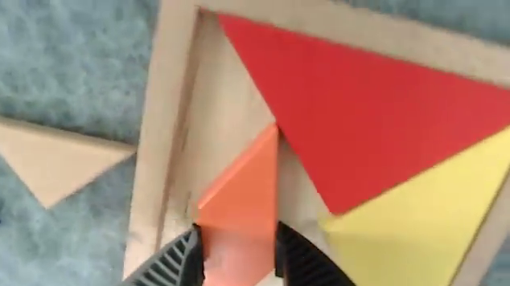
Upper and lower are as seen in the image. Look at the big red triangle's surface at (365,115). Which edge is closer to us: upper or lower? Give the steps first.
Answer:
Normal (right, down, forward): x=-0.03, y=0.21, z=-0.98
Result: upper
